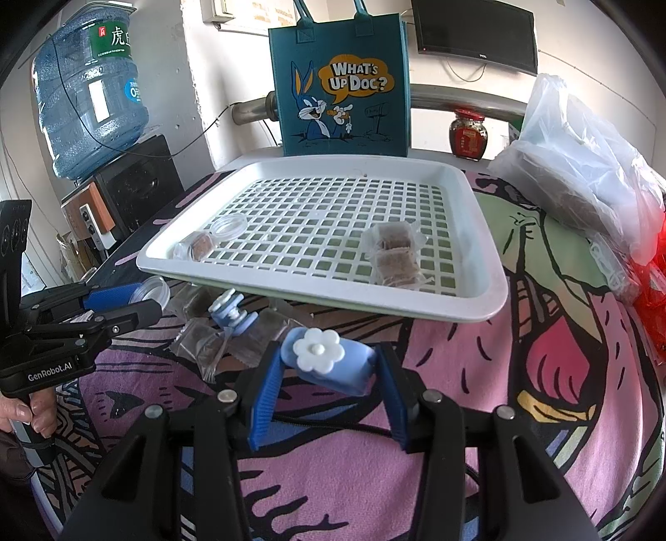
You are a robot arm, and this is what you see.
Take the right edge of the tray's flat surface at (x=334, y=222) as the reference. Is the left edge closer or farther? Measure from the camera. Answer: farther
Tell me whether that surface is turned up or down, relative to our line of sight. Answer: up
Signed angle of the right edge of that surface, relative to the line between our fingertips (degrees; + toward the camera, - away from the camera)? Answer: 6
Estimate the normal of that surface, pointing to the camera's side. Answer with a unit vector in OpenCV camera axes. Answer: x=-0.09, y=-0.75, z=-0.66
